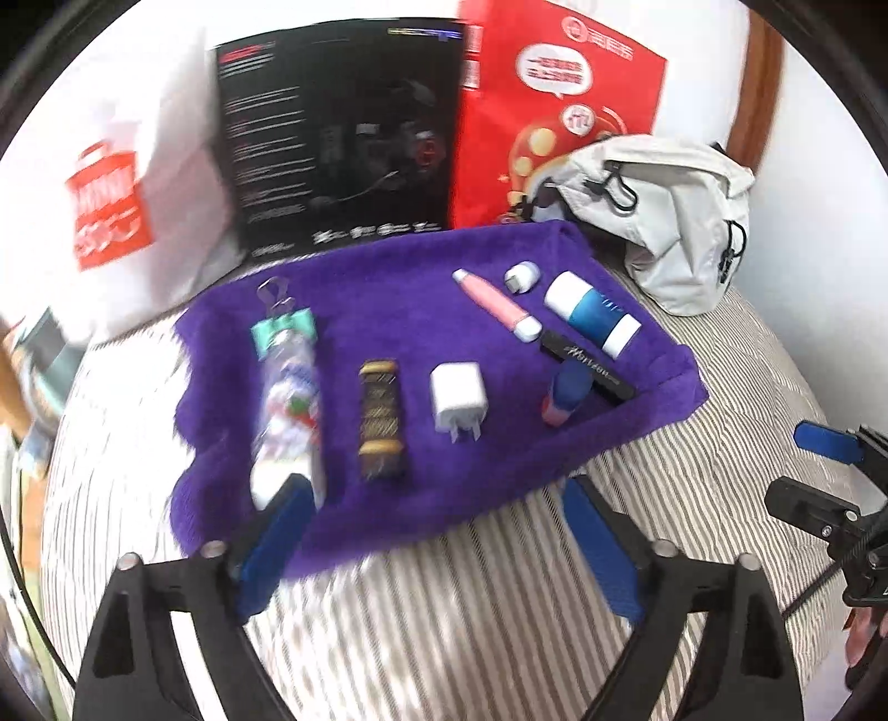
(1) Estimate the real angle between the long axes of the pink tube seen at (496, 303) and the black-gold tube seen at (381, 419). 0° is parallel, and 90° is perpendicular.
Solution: 30 degrees.
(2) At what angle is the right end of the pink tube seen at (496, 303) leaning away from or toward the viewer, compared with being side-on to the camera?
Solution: 30 degrees toward.
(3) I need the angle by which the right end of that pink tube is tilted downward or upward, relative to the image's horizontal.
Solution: 38 degrees down.
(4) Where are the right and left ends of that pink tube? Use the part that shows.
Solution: (537, 336) and (454, 272)
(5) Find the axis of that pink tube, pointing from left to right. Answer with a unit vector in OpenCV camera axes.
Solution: x=0.62, y=0.61, z=-0.50
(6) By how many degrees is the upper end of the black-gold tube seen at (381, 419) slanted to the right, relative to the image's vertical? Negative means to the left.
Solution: -3
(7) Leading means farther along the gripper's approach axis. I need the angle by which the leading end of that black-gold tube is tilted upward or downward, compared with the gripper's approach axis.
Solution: 39 degrees up.
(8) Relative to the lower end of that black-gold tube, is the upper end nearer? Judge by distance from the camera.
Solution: No.
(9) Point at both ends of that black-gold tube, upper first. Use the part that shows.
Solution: (379, 359) and (384, 479)
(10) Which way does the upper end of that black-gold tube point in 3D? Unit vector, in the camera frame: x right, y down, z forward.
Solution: x=-0.14, y=-0.77, z=0.63
